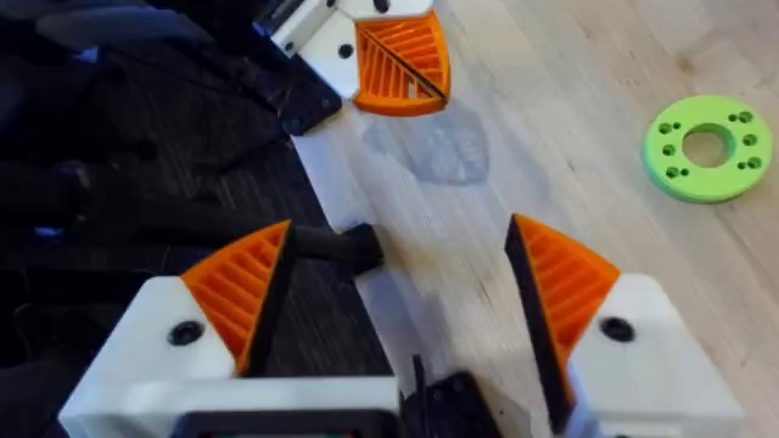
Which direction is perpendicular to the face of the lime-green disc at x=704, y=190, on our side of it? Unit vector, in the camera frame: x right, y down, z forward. x=-0.32, y=-0.15, z=-0.94
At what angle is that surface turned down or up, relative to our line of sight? Up by 12°.
